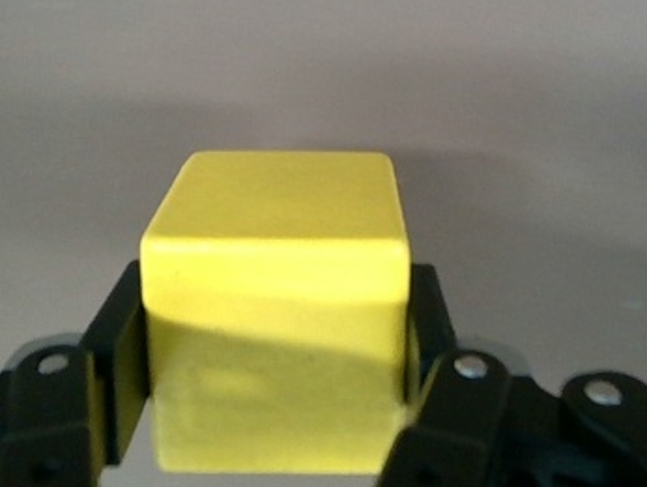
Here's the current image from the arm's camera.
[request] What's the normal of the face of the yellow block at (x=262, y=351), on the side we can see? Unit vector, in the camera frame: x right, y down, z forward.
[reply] x=0.00, y=0.41, z=-0.91
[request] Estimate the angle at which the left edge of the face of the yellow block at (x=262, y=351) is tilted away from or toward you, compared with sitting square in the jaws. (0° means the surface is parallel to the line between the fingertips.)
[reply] 0 deg.
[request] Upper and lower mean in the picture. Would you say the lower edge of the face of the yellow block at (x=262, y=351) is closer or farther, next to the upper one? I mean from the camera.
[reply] Farther.
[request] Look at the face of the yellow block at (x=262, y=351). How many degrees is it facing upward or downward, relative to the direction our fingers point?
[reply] Down by 2 deg.
